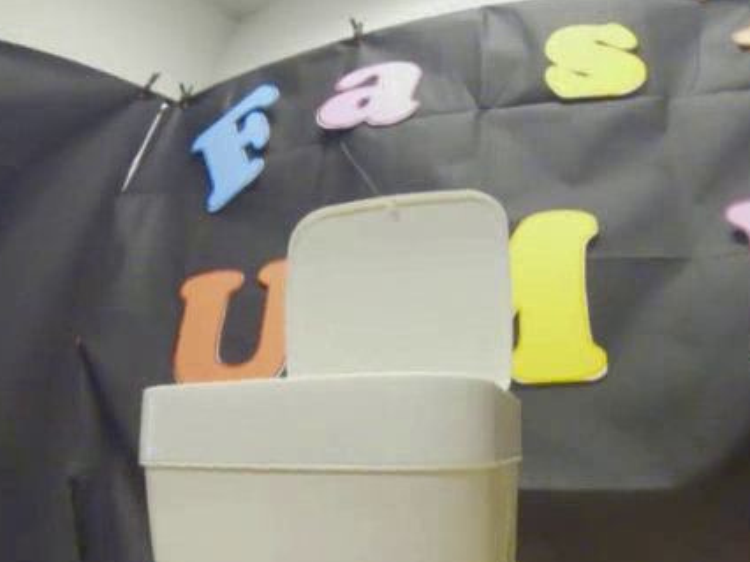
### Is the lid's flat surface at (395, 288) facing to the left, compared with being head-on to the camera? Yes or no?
yes

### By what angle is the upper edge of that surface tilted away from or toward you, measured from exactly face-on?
14 degrees away

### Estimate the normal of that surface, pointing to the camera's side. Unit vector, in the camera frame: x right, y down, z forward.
x=-0.34, y=-0.24, z=-0.91

